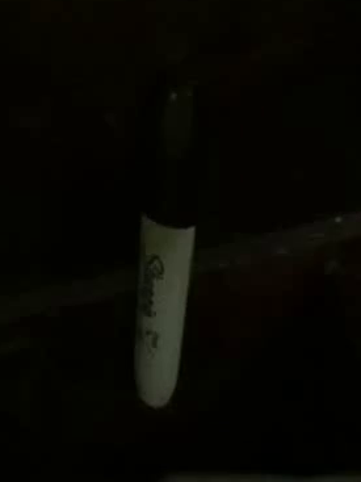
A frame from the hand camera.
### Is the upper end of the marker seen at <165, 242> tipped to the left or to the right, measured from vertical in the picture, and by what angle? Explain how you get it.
Ends: upper <174, 81>; lower <156, 407>
Result: 3 degrees right

